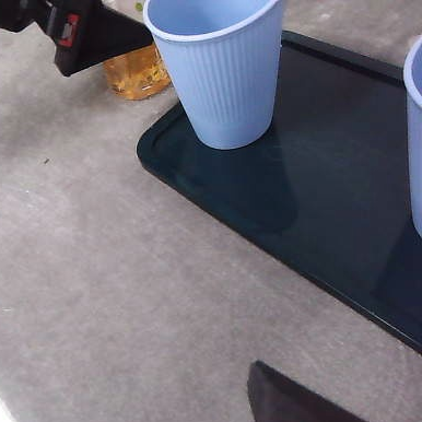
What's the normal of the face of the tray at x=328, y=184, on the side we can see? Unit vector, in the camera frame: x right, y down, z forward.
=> [-0.17, -0.59, -0.79]
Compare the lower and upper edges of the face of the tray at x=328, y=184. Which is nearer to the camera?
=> lower
